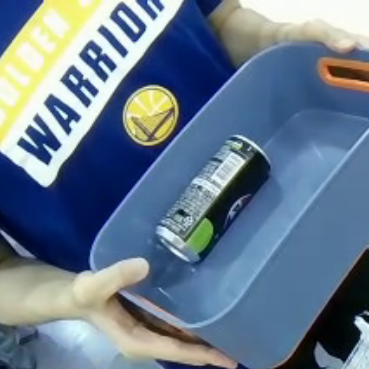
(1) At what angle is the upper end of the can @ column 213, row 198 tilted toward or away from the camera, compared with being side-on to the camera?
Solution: 12 deg away.
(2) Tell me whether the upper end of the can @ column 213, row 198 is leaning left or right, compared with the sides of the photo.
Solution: Right.
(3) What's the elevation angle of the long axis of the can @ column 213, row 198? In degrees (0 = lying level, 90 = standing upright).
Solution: 2 deg.
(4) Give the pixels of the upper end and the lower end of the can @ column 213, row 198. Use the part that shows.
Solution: column 257, row 145 and column 172, row 252
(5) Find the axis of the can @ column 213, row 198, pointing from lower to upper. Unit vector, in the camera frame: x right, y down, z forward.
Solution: [0.61, -0.77, 0.19]
